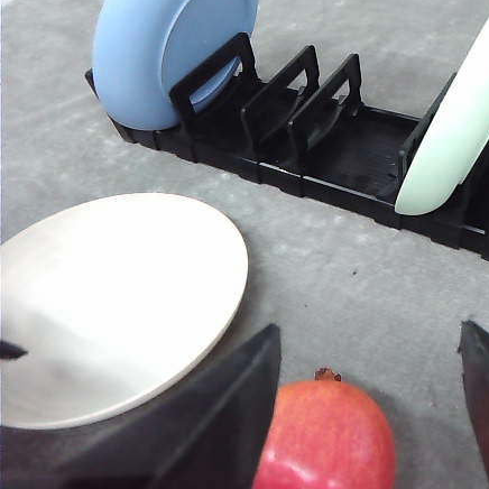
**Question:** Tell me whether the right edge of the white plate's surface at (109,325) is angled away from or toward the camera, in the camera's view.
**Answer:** Toward the camera.

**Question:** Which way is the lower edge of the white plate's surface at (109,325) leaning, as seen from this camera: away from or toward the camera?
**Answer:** Toward the camera.

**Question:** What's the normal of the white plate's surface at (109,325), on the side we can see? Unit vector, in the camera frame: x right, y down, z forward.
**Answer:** x=-0.30, y=-0.62, z=-0.73

